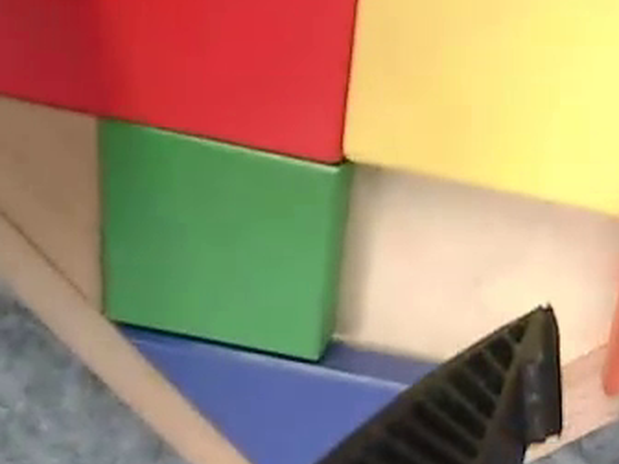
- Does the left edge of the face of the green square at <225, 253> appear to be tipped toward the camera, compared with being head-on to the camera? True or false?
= False.
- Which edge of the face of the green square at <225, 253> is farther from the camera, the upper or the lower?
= Lower.
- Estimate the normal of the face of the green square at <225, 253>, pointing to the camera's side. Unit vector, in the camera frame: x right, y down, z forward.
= [-0.31, 0.43, -0.85]
